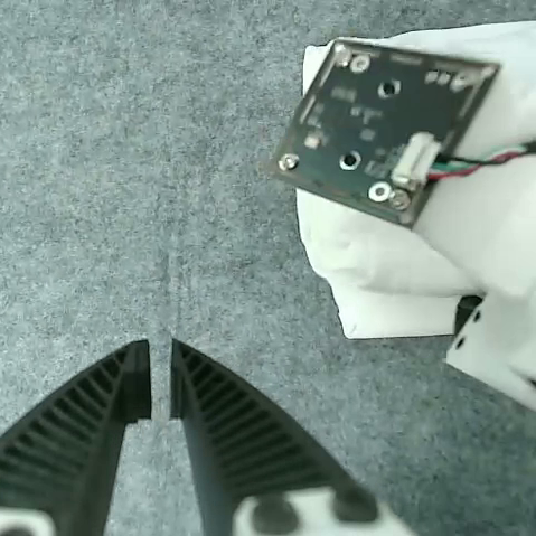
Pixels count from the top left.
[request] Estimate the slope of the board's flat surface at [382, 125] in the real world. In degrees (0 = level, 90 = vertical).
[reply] 20°.
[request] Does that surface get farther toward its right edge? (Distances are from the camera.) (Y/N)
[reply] N
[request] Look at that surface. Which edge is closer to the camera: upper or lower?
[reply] Lower.
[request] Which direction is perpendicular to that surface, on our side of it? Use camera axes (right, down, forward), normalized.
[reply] (-0.34, -0.11, -0.94)
